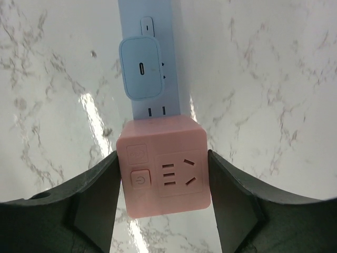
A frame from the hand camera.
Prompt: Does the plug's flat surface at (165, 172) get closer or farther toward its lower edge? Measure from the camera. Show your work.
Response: Normal (right, down, forward): (0.11, 0.20, -0.97)
Result: Farther

